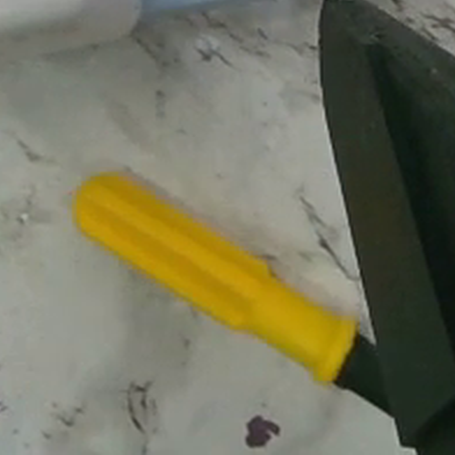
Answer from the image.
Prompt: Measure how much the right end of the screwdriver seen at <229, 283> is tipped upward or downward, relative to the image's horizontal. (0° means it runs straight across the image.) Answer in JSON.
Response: {"direction": "down", "degrees": 33}

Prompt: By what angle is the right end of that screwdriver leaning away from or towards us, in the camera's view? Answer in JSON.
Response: {"direction": "none", "degrees": 0}

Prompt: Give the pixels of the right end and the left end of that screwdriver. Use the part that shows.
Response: <392, 389> and <81, 186>

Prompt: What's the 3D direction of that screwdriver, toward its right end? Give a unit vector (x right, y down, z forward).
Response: x=0.86, y=0.51, z=-0.03

